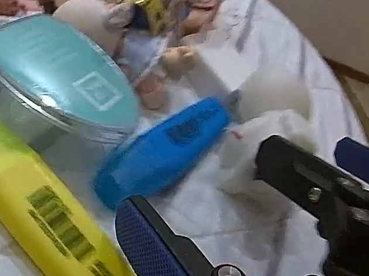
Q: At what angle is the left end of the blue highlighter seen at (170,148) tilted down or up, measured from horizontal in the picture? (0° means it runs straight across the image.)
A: Down by 36°
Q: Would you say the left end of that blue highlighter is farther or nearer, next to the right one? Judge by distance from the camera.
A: Nearer
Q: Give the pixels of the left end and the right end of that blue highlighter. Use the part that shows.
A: (97,197) and (238,95)
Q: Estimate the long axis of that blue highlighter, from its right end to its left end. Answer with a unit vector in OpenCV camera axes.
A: (-0.50, 0.34, -0.79)
